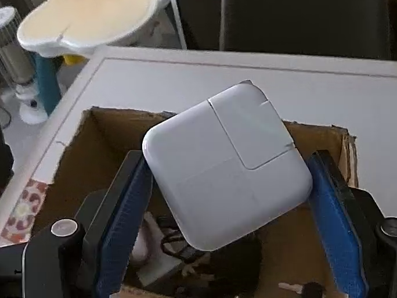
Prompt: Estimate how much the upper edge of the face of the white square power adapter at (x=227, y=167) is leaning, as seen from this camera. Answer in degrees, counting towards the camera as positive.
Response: -6

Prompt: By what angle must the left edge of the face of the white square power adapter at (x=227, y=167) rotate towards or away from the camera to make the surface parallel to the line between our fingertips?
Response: turn it towards the camera by 4 degrees

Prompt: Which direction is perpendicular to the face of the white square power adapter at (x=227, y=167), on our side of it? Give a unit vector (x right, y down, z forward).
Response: (-0.15, -0.15, -0.98)

